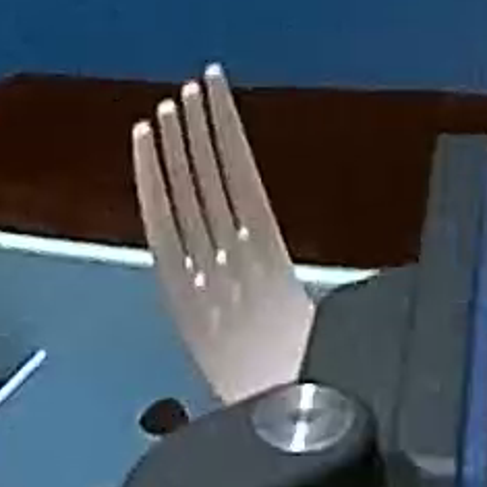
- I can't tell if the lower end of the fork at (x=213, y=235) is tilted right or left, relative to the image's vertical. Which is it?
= Right
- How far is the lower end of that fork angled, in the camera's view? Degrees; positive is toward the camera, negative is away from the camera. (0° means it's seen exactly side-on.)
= -15
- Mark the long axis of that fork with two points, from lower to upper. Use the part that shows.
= (x=255, y=397) and (x=175, y=72)
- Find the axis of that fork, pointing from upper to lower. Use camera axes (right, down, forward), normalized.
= [0.21, 0.94, 0.27]
